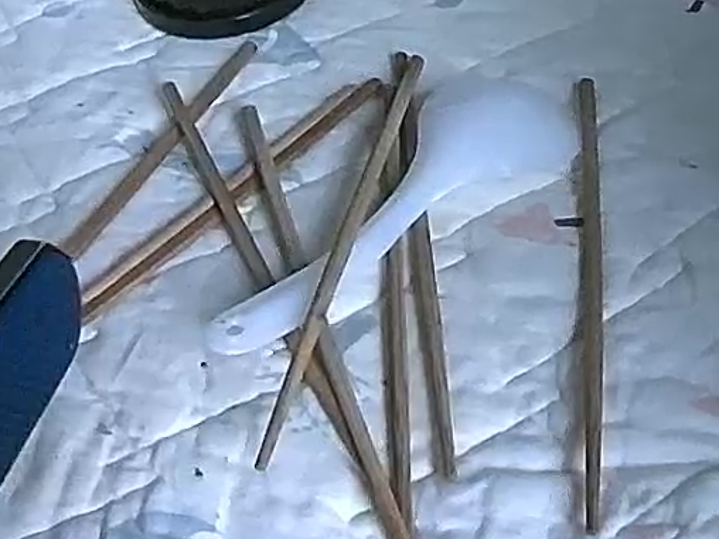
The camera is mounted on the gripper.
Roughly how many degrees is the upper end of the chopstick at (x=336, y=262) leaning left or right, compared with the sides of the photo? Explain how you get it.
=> Ends: upper (x=417, y=56); lower (x=256, y=467)
Result: right by 21°
